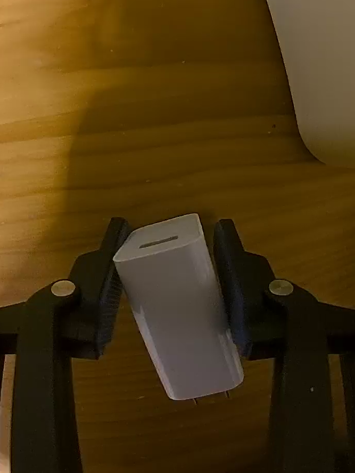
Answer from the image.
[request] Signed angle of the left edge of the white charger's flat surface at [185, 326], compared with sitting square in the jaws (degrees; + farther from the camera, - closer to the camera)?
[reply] 5
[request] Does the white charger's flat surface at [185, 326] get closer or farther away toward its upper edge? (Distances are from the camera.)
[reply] closer
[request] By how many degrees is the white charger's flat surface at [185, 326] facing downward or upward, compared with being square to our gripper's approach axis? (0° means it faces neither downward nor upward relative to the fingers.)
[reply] upward by 16 degrees
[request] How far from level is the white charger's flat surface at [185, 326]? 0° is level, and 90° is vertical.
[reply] 12 degrees
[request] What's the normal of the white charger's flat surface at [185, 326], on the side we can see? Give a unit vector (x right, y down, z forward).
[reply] (-0.05, 0.27, -0.96)
